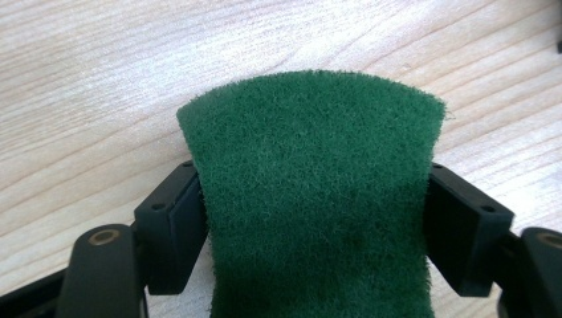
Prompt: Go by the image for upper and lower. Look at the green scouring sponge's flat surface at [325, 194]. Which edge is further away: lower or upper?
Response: Lower

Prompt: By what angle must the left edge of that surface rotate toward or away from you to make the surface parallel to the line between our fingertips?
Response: 0 degrees

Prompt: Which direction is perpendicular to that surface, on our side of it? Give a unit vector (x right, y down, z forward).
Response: x=-0.01, y=0.08, z=-1.00

